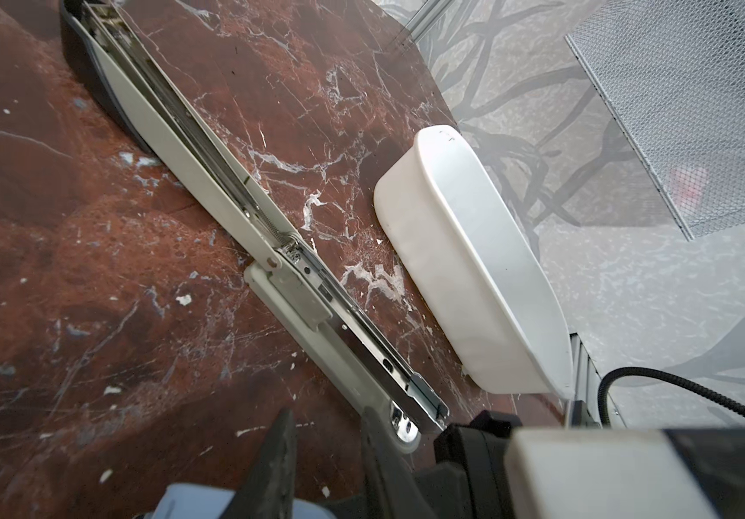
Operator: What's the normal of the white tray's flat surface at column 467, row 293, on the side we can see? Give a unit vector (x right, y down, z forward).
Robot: (-0.55, 0.45, -0.70)
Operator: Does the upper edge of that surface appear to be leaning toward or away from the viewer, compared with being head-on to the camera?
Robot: toward
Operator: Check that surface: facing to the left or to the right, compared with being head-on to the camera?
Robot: left
